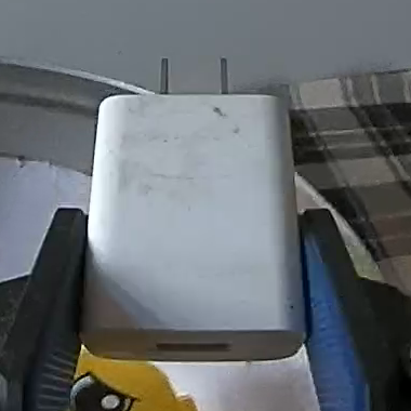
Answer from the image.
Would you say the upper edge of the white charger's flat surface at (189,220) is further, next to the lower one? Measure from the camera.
Yes
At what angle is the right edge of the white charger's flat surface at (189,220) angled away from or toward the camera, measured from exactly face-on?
5 deg toward
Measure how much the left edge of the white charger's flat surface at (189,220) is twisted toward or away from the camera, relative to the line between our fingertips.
5 deg away
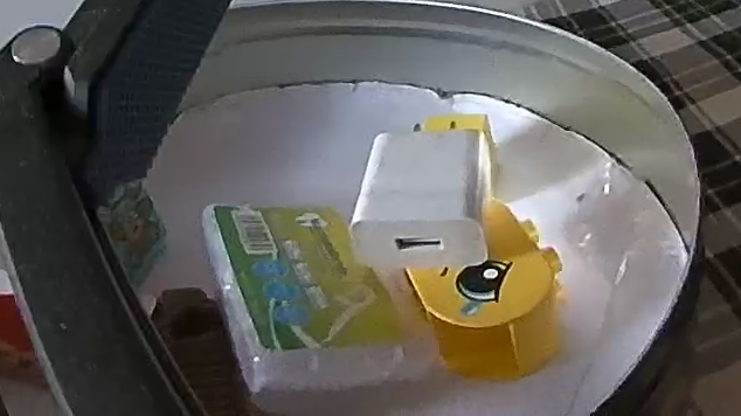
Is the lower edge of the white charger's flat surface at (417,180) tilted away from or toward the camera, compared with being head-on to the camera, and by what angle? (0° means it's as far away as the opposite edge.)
50 deg toward
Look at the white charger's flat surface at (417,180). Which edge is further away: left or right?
Left
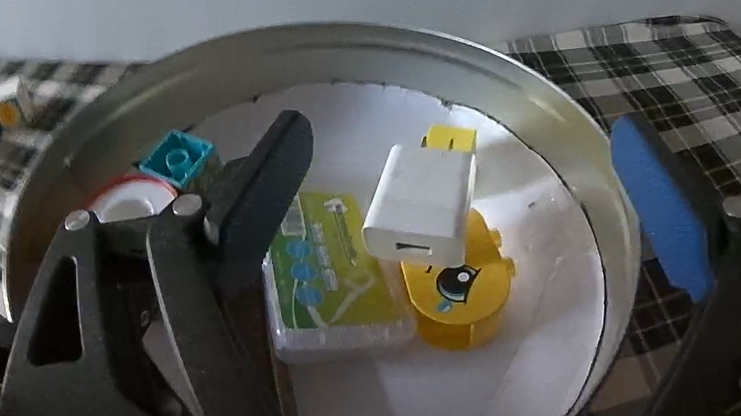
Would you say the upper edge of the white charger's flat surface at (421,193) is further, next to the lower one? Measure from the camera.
Yes
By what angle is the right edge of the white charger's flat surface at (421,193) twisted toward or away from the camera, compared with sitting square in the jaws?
1 deg away
